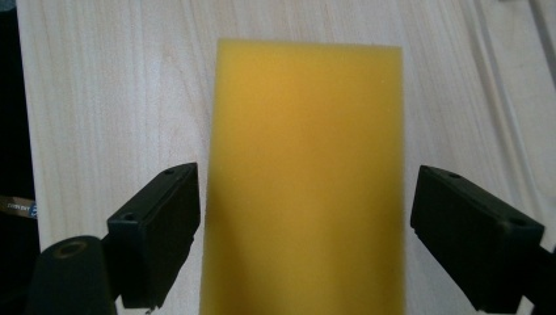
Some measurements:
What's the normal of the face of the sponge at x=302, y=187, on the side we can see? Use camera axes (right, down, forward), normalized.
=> (0.01, -0.09, -1.00)
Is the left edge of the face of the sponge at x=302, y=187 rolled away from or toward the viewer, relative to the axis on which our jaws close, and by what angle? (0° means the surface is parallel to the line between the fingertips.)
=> 0°
